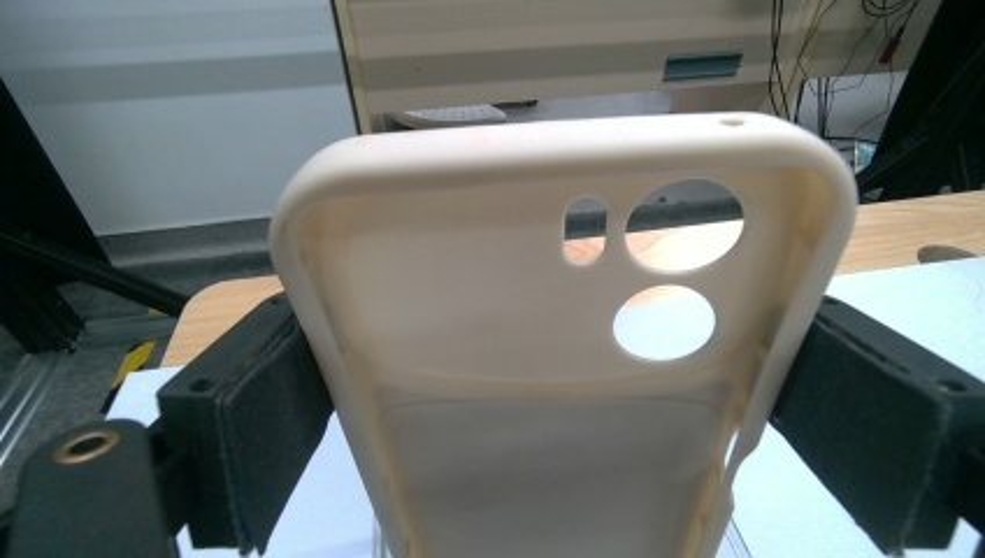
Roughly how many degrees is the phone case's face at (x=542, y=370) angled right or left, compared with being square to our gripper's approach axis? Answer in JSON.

{"direction": "right", "degrees": 1}

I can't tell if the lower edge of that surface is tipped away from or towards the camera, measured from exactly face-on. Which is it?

away

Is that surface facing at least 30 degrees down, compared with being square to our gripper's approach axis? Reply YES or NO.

NO

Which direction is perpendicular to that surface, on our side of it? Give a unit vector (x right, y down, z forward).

(0.01, 0.52, -0.86)

